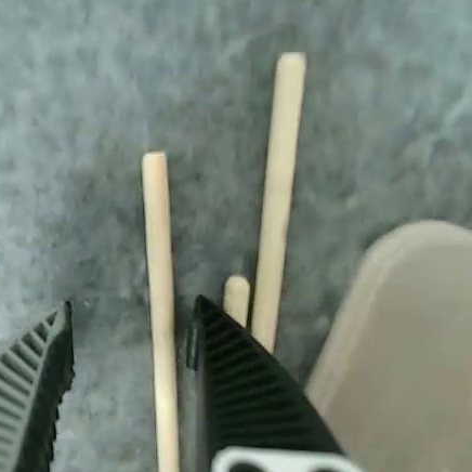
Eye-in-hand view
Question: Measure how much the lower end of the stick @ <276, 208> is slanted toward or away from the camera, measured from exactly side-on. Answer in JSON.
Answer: {"direction": "away", "degrees": 7}

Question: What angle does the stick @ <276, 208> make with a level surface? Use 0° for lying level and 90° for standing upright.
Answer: 3°.

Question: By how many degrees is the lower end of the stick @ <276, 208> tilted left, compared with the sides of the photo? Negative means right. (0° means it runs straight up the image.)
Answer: 6

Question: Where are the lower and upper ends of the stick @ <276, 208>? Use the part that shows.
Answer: <262, 351> and <292, 53>

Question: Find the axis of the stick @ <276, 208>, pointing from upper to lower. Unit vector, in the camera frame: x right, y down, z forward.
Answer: [-0.07, 0.98, 0.16]

